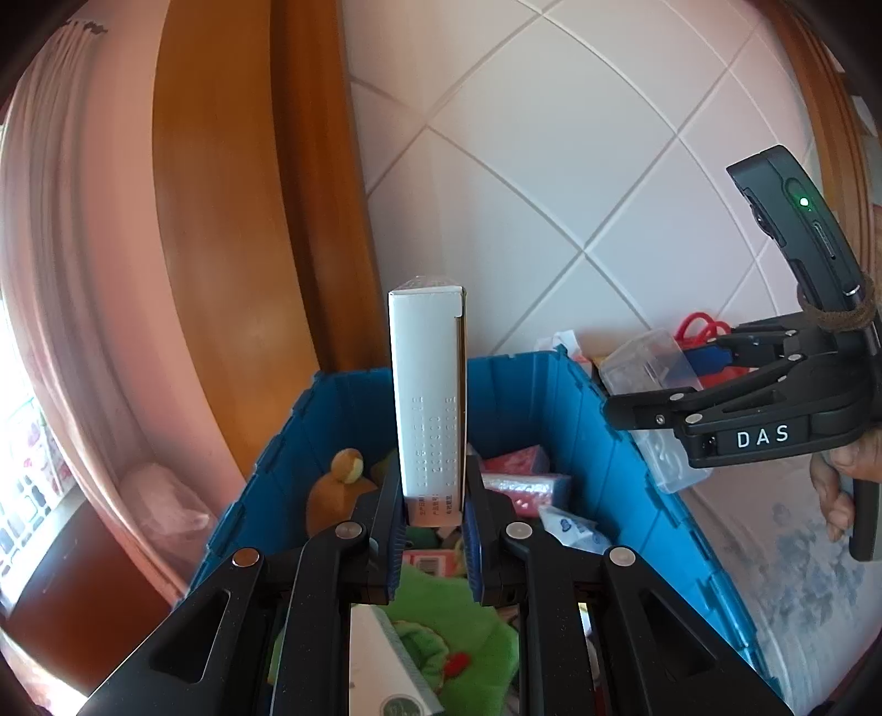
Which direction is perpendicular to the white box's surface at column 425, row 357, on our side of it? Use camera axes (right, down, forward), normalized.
(-0.04, 0.12, -0.99)

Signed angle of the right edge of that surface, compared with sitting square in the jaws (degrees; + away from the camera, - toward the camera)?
-4

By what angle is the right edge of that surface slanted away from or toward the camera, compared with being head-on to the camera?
toward by 5 degrees

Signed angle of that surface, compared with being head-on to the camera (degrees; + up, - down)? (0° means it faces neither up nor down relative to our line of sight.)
-7

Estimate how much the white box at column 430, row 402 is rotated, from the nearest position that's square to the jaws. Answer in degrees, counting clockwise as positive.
-2

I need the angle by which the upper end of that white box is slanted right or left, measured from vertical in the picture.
left by 2 degrees

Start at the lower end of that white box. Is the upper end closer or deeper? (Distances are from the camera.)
closer

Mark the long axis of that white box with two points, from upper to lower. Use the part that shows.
column 426, row 277 and column 435, row 526

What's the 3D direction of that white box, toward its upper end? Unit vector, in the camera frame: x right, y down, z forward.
(-0.03, -0.99, -0.16)

